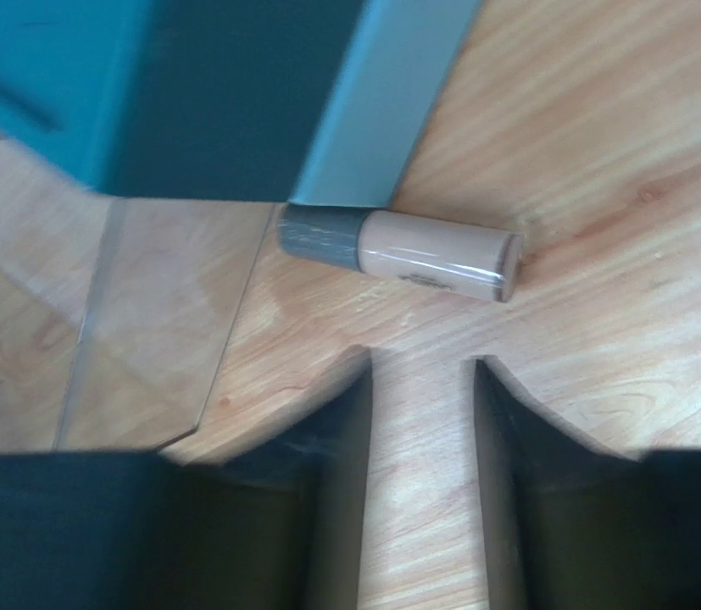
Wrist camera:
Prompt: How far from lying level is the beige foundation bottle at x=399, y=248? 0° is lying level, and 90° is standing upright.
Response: 2°

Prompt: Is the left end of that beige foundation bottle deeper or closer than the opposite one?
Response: Deeper

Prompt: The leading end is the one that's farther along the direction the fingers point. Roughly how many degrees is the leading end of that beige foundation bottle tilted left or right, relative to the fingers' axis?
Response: Left by 69°

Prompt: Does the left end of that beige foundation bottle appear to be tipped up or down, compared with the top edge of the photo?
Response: Up

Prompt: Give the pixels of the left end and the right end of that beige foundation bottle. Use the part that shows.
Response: x=278, y=223 and x=517, y=271

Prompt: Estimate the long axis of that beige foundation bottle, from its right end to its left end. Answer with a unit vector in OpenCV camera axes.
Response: x=-0.88, y=-0.22, z=0.43

